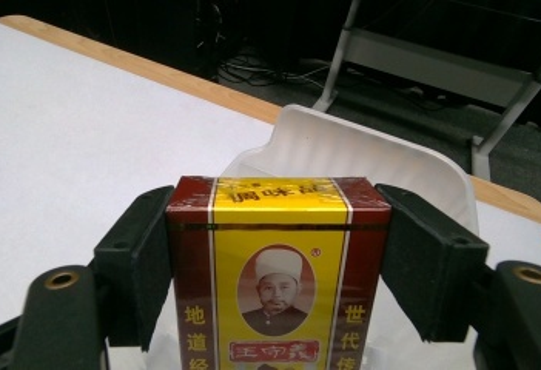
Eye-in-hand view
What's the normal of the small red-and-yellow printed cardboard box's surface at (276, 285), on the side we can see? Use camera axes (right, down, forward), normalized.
(0.08, 0.36, -0.93)

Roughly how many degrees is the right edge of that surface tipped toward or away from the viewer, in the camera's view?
Away by 6 deg

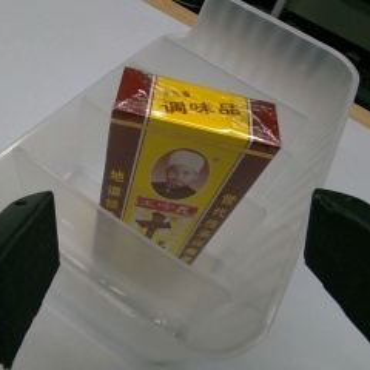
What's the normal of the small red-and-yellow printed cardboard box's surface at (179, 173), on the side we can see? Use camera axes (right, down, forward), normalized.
(-0.05, 0.80, -0.60)

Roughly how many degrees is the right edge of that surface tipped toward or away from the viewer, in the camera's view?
Toward by 6 deg

